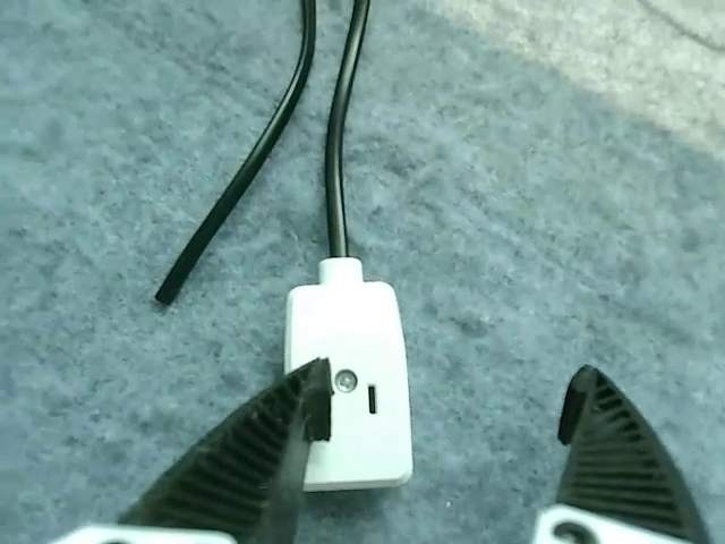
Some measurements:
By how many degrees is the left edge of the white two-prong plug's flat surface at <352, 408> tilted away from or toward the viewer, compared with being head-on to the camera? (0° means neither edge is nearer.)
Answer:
0 degrees
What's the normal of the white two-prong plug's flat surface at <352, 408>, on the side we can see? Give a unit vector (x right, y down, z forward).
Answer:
(0.01, -0.28, -0.96)
